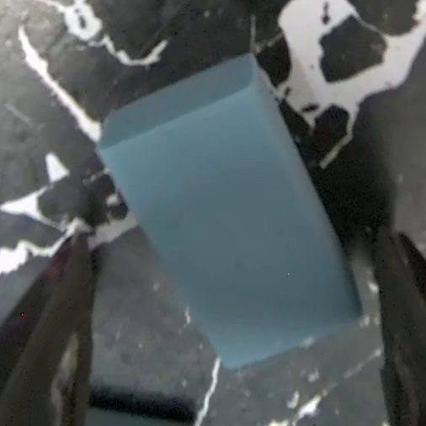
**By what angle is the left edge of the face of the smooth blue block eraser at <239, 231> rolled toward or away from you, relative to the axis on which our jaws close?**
Toward by 1°.

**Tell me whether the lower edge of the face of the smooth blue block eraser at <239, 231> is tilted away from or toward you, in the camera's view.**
Away.

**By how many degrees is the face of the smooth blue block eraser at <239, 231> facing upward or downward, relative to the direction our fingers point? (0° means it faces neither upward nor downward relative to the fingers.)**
Up by 10°.

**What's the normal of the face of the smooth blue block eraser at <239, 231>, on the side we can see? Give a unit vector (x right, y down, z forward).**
x=-0.03, y=0.65, z=-0.76

